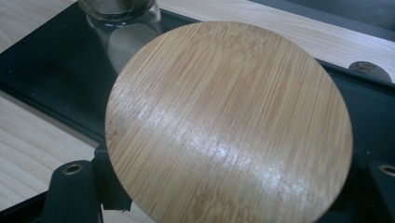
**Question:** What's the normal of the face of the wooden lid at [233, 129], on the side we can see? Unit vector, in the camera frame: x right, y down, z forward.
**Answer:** (0.00, -0.39, -0.92)

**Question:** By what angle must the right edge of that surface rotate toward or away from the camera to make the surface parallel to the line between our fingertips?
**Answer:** Turn it away from the camera by 1 degree.

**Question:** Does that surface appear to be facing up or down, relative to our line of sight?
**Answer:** Up.

